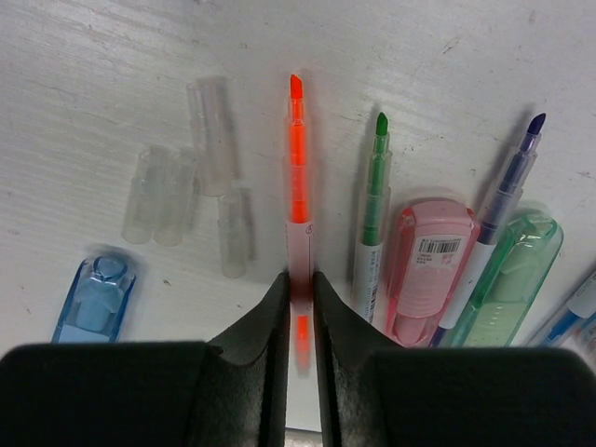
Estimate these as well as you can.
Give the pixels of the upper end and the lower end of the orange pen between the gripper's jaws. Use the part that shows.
(x=296, y=74) and (x=303, y=368)
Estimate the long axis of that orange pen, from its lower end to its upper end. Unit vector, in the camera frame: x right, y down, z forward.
x=-0.02, y=-0.82, z=-0.57
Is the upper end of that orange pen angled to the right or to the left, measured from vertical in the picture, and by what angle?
To the left by 1°
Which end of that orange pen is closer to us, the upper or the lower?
The upper end
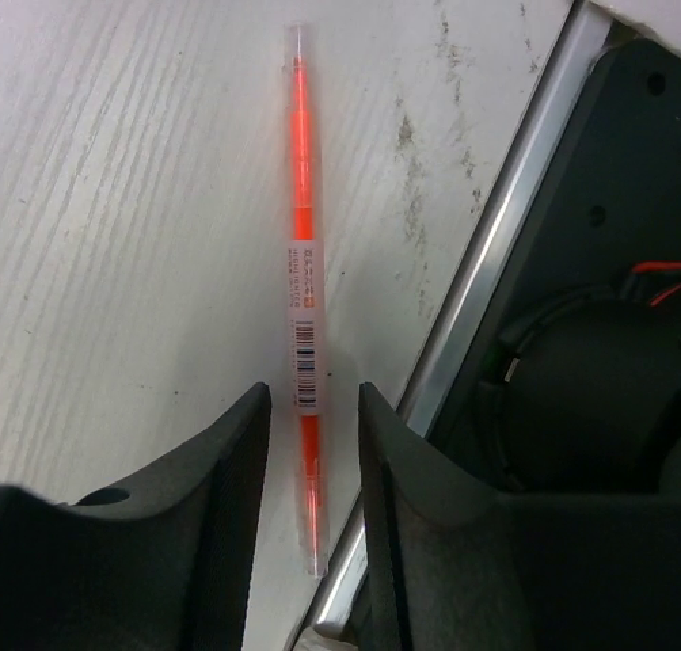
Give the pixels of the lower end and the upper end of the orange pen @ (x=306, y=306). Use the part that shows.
(x=315, y=576) and (x=298, y=25)
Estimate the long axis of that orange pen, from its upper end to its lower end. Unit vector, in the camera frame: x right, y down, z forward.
x=0.02, y=0.99, z=0.17
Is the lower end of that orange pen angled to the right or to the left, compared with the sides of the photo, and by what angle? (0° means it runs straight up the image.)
To the right by 2°
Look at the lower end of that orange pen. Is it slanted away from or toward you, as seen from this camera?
Away from me
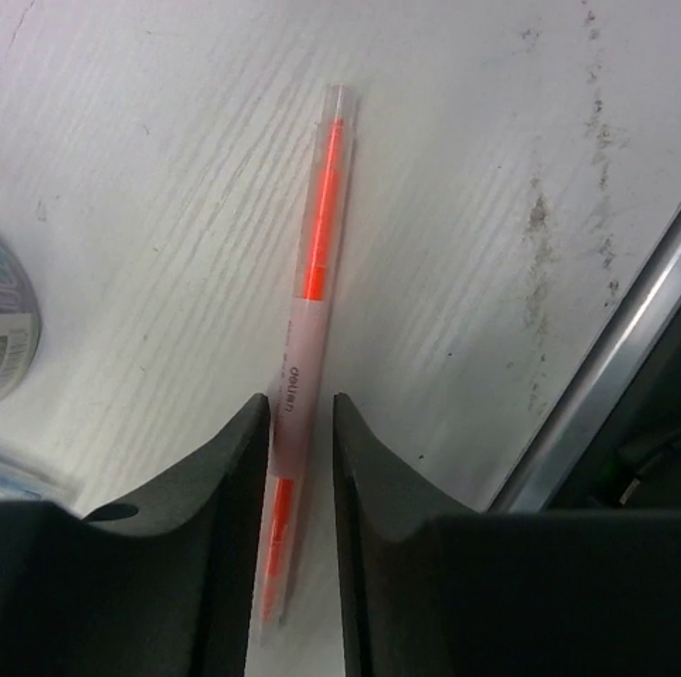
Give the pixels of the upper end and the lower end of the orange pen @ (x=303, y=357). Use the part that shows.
(x=342, y=86) and (x=264, y=635)
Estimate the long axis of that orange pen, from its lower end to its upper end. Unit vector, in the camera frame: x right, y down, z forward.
x=0.15, y=-0.98, z=-0.12
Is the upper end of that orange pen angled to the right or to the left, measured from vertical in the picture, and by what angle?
To the right by 8°
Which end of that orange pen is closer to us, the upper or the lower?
The upper end
